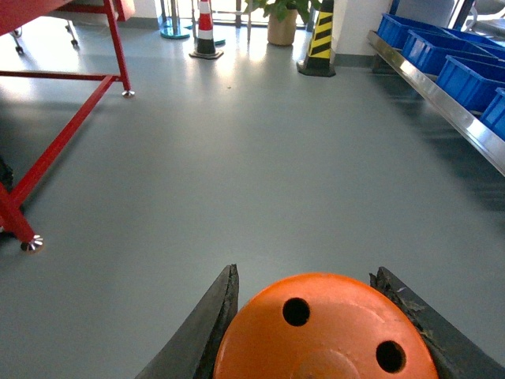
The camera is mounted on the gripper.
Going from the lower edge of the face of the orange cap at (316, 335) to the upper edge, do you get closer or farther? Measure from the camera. Farther.
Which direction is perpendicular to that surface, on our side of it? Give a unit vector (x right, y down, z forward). x=-0.09, y=-0.59, z=-0.80
